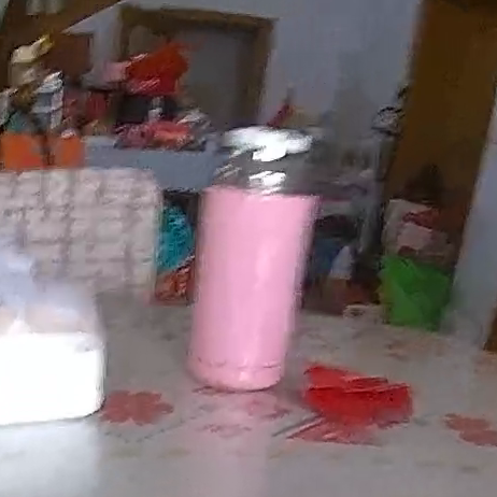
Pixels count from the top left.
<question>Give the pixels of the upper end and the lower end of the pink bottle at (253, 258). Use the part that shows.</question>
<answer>(272, 128) and (234, 390)</answer>
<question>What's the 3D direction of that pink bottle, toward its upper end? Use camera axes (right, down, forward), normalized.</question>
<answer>(0.13, -0.98, -0.12)</answer>
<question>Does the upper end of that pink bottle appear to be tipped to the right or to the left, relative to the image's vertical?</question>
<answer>right</answer>
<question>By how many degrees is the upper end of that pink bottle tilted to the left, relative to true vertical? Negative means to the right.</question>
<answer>-1</answer>
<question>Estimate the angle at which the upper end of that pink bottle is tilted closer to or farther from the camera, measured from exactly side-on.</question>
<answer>8 degrees closer</answer>
